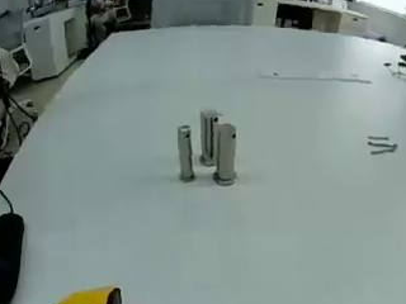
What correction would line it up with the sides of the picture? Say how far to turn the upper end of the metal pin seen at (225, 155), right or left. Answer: Turn it left by 1°
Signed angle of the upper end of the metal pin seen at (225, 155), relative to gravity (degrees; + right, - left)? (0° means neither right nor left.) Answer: 0
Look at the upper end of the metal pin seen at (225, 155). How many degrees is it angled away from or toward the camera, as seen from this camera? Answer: Toward the camera by 35°
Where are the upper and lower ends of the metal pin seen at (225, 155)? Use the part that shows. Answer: (226, 124) and (225, 185)
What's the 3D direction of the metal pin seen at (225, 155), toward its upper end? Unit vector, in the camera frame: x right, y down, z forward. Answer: (-0.03, -0.83, -0.56)
